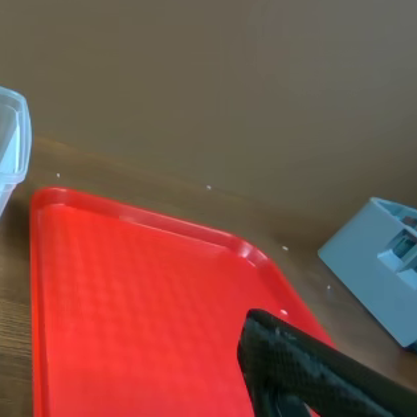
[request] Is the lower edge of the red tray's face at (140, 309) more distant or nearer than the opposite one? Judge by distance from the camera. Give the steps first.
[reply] Normal (right, down, forward): [0.48, -0.79, -0.38]
Result: nearer
